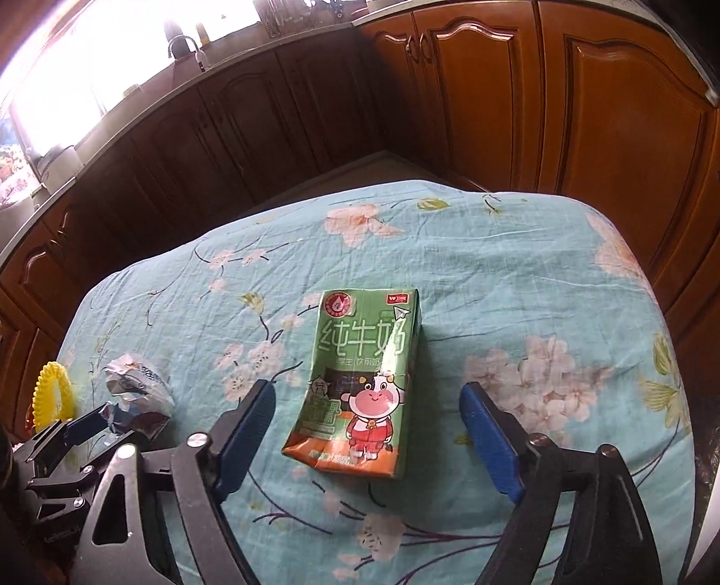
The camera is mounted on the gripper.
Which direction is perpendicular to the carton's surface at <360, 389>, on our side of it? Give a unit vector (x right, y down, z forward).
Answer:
x=-0.27, y=-0.60, z=-0.76
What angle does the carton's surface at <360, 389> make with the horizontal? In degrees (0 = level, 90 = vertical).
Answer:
2 degrees
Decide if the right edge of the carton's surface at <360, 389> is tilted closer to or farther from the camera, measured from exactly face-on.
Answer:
closer to the camera
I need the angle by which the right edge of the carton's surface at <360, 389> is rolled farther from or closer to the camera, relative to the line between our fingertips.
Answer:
closer to the camera by 15 degrees
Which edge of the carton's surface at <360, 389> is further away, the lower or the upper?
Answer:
the upper edge
